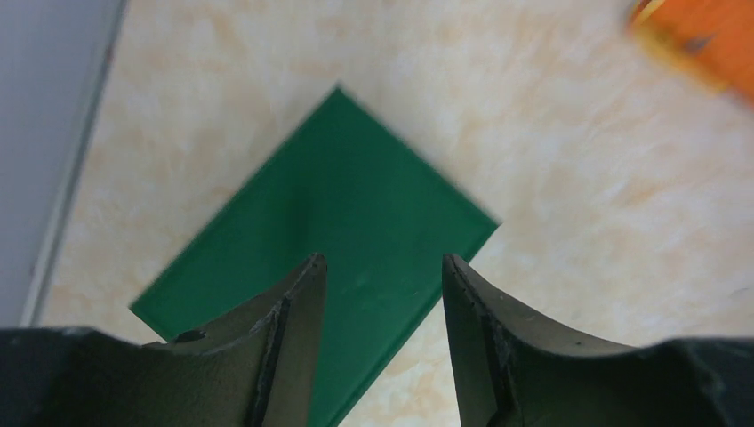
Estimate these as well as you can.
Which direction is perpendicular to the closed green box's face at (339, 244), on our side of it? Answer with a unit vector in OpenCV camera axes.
(0.07, -0.14, -0.99)
